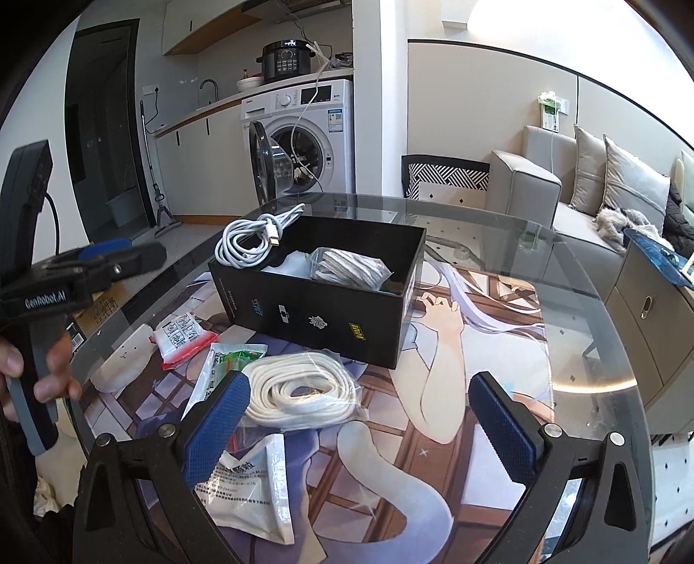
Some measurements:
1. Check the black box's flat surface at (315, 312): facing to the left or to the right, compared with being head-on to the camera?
left
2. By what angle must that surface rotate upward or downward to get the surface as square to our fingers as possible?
turn it 23° up
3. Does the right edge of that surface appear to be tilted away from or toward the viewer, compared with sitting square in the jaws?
toward
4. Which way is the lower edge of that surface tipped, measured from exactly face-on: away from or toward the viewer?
away
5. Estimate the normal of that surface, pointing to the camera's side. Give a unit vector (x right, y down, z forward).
(-0.37, 0.53, -0.76)
